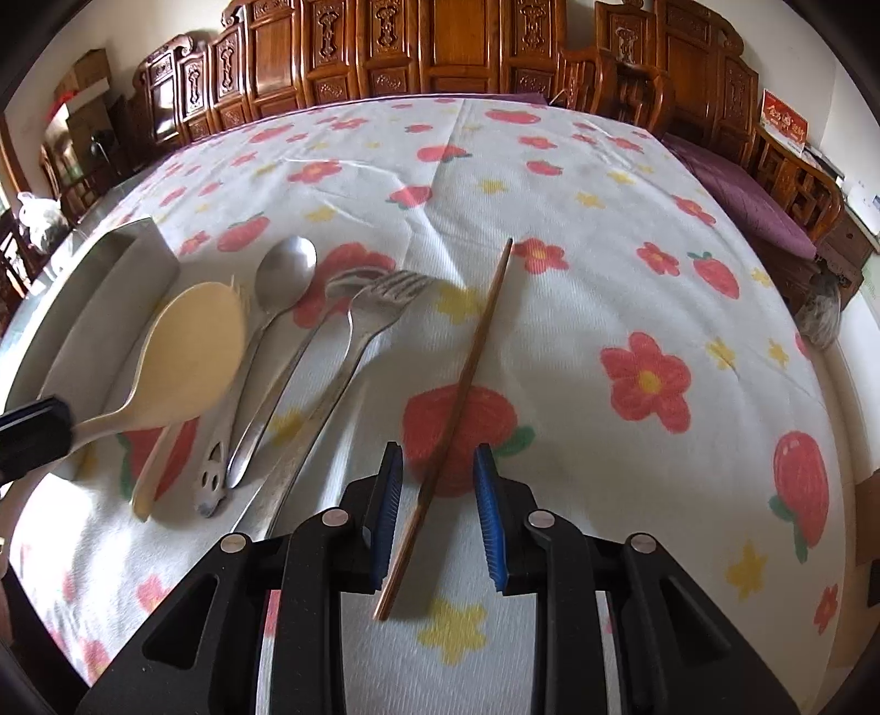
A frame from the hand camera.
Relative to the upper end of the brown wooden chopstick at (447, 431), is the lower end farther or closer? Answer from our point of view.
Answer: Closer
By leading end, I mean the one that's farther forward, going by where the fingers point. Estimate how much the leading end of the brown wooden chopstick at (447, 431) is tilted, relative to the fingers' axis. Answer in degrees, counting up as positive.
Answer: 44
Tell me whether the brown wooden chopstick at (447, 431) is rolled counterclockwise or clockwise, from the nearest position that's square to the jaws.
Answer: Clockwise
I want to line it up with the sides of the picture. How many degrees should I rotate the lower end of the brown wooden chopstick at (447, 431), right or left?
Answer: Turn it right by 19 degrees
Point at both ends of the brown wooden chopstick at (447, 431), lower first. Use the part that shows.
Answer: (378, 620) and (511, 238)
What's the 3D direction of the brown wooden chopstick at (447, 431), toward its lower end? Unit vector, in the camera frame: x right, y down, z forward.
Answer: (-0.31, 0.79, -0.52)
